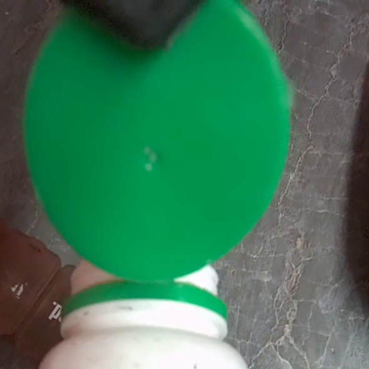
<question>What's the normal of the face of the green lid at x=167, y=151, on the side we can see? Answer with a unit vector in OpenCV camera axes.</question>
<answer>[0.05, 0.28, -0.96]</answer>
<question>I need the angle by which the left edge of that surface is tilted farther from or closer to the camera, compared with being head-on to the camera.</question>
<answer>1° closer.</answer>
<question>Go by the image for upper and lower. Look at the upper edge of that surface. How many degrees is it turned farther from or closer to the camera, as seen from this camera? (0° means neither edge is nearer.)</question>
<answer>13° closer.</answer>
